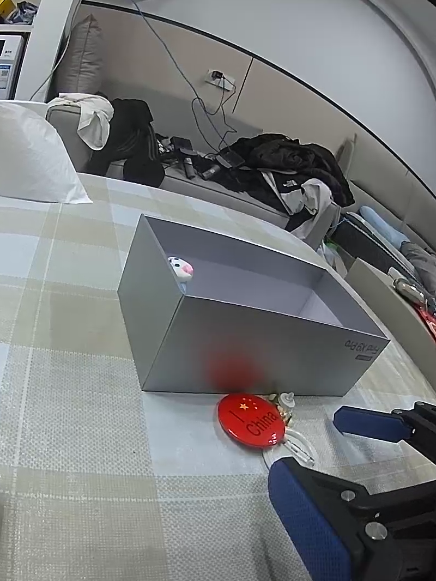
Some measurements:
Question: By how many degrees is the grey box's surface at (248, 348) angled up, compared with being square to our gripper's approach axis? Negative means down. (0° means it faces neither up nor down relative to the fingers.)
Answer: -31

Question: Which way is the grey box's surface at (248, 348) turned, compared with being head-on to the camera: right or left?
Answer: right

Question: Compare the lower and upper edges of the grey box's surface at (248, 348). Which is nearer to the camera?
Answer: upper

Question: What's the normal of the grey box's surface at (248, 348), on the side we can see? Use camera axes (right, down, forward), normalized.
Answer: [0.35, 0.56, -0.75]

